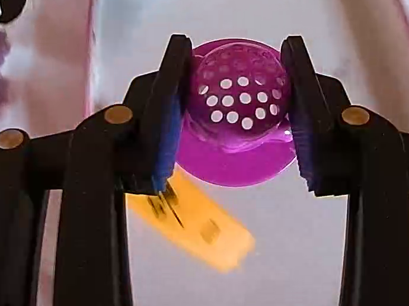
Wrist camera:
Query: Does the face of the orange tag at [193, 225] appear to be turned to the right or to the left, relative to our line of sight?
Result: to the right
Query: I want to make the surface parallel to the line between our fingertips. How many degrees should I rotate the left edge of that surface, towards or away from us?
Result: turn it away from us by 14 deg
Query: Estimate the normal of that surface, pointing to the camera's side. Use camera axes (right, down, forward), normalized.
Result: [0.18, -0.02, -0.98]
